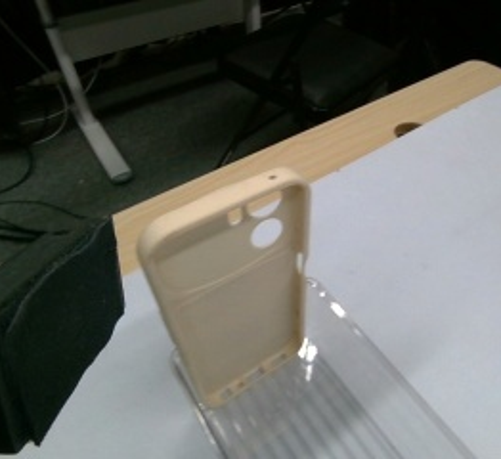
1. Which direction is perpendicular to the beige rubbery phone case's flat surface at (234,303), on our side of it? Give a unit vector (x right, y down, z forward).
(0.50, 0.59, -0.63)
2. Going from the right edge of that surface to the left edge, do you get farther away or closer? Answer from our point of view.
closer
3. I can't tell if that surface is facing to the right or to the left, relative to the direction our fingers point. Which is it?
to the right
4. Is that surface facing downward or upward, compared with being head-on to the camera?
downward
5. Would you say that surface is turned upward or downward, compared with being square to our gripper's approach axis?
downward
